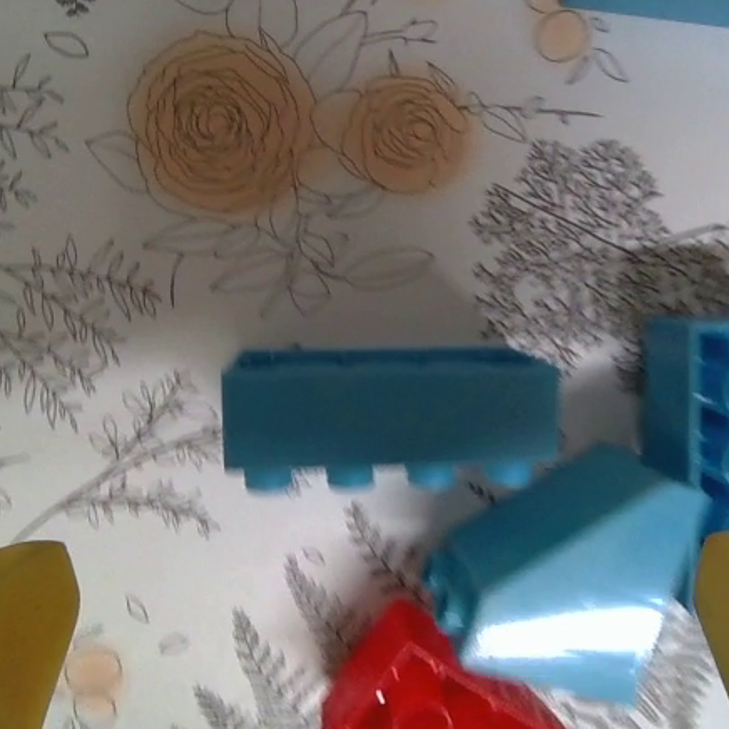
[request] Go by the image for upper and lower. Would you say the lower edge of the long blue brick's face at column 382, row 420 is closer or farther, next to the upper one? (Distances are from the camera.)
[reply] farther
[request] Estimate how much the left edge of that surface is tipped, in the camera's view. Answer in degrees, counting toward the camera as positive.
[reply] 7
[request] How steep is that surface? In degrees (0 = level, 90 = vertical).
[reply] 1°
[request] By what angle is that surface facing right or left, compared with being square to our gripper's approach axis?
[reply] right by 7°
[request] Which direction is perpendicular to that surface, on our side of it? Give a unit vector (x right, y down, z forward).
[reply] (0.09, 0.16, -0.98)
